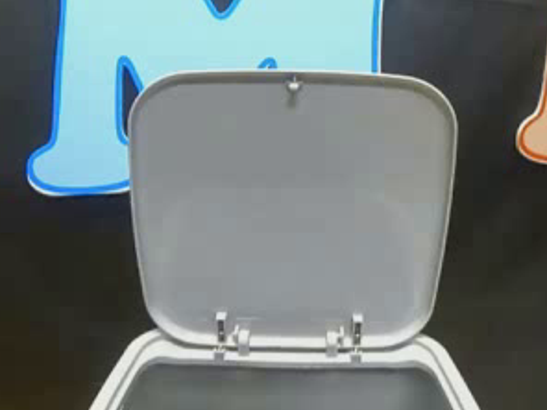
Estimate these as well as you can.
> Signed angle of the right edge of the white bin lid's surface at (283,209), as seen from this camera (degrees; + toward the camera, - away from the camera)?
3
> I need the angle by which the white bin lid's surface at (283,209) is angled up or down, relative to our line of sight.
Down by 19 degrees
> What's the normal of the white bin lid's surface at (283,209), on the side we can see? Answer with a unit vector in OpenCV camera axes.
x=-0.06, y=0.32, z=-0.95
